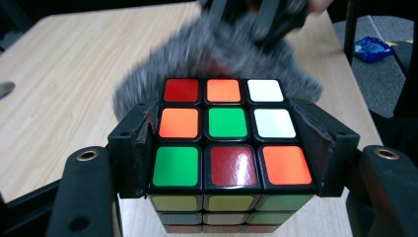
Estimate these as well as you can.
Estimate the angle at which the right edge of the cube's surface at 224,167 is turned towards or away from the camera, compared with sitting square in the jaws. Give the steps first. Normal (right, down, forward): x=0.01, y=-0.58, z=-0.81
Line between the fingertips: x=1.00, y=0.00, z=0.00
Result: Away from the camera by 1°
